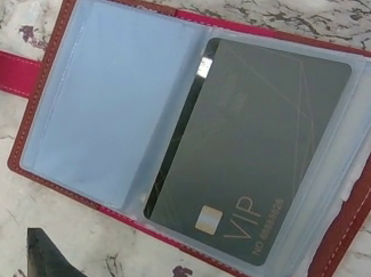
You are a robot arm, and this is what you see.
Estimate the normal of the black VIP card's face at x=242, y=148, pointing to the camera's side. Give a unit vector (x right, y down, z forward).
x=-0.20, y=-0.05, z=-0.98
